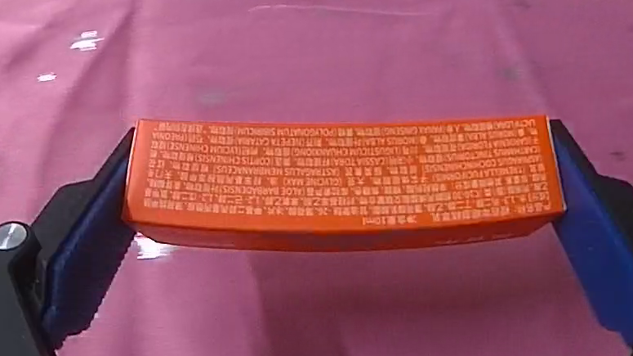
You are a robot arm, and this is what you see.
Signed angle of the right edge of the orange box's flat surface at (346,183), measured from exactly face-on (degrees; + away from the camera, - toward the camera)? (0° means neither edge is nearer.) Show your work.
Normal (right, down, forward): (-0.01, -0.30, -0.95)
Result: 3

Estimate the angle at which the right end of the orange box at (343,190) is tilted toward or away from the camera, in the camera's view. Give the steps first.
Ends: right (562,173); left (123,182)
Axis, left to right (right, down, forward): (1.00, -0.01, 0.00)
Result: Away by 3 deg.

